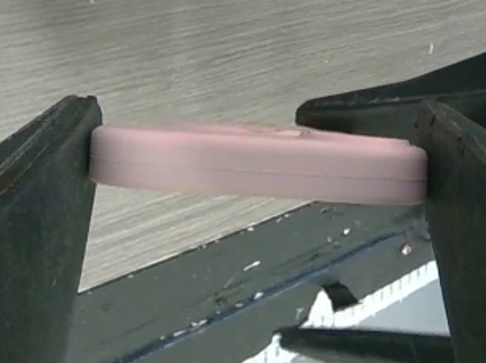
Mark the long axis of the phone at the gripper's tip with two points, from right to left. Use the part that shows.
(427, 175) and (89, 153)
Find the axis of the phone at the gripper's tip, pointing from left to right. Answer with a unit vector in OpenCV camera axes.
[1.00, 0.07, 0.01]
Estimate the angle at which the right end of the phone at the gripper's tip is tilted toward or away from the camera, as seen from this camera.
Away by 2°
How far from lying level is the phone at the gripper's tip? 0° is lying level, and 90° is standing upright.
34°
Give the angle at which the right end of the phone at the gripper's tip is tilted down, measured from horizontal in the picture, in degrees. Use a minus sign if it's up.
4
